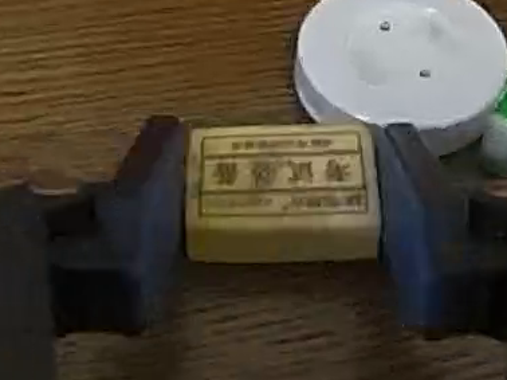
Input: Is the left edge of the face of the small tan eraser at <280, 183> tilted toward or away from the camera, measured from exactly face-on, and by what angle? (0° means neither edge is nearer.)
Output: away by 2 deg
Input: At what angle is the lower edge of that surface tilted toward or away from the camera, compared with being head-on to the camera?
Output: toward by 32 deg
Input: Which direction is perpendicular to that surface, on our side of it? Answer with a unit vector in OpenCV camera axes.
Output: (-0.05, -0.52, -0.85)
